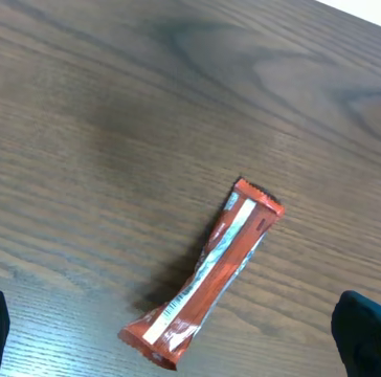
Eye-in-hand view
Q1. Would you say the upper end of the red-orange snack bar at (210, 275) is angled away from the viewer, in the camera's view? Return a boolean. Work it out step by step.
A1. Ends: upper (263, 191); lower (153, 365)
Axis, lower to upper (right, down, forward): (0.54, -0.74, 0.40)
Result: True

